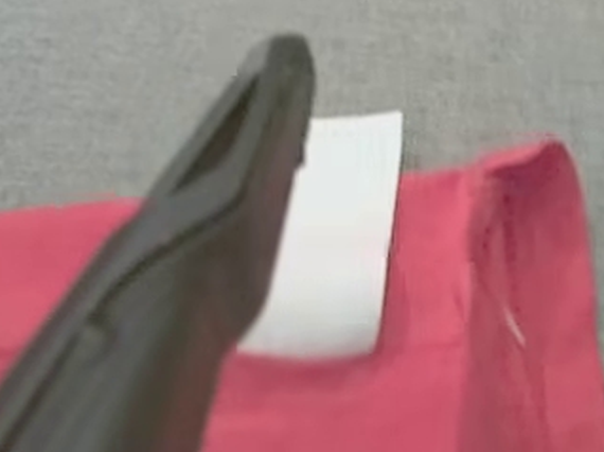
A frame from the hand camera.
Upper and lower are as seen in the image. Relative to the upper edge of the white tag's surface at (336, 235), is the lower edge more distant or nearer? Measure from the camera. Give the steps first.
Normal (right, down, forward): x=-0.07, y=-0.70, z=-0.71
Result: nearer

